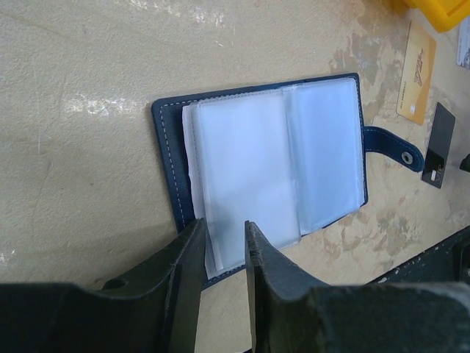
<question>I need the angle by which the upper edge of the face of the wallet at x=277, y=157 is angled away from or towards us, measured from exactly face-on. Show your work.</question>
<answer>Normal (right, down, forward): x=0.54, y=0.10, z=-0.83
Result: 4 degrees towards</answer>
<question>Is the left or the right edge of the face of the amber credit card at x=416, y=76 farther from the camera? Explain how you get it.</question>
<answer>Normal (right, down, forward): x=0.55, y=0.10, z=-0.83
Result: Right</answer>
